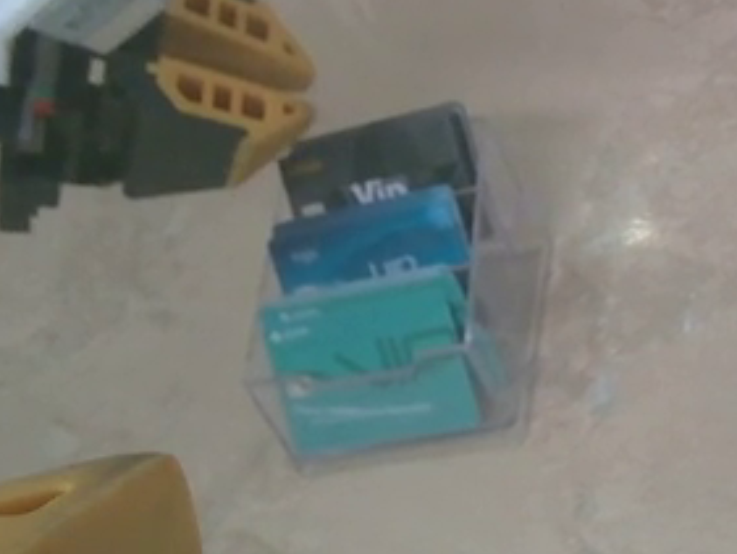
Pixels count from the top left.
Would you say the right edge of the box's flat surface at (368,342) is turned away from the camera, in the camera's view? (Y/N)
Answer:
N
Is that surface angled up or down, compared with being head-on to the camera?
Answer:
down
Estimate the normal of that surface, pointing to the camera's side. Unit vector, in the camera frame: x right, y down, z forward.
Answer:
[-0.50, 0.21, -0.84]
